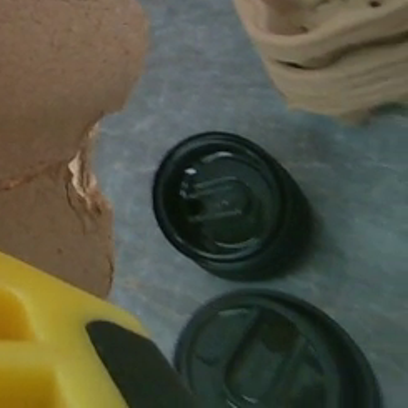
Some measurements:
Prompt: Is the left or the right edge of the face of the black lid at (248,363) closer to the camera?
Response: right

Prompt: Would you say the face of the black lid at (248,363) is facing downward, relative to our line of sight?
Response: no

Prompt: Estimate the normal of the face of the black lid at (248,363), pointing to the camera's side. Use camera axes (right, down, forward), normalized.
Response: (-0.37, -0.36, -0.86)

